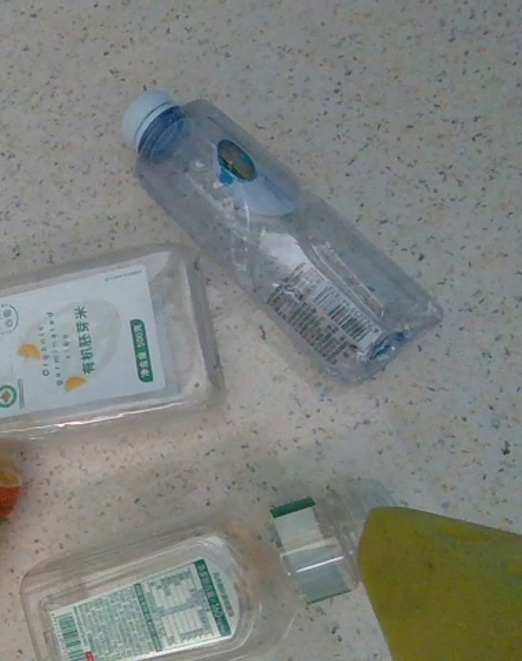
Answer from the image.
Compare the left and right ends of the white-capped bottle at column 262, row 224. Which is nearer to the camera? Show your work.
Ends: right column 394, row 356; left column 135, row 100
Axis, left to right (right, down, forward): (0.64, 0.74, -0.21)
Result: The right end.
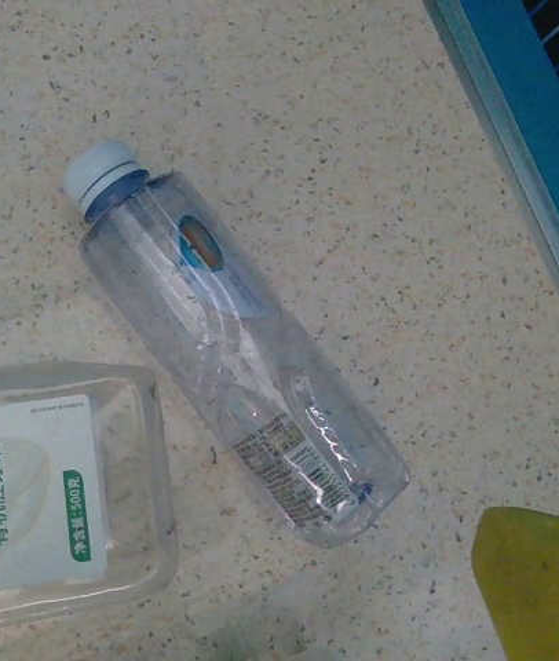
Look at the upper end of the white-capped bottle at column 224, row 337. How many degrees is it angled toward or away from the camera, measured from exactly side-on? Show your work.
Ends: upper column 81, row 155; lower column 370, row 524
Axis, lower to upper (right, down, forward): (-0.62, -0.78, 0.02)
Result: 5 degrees away from the camera.
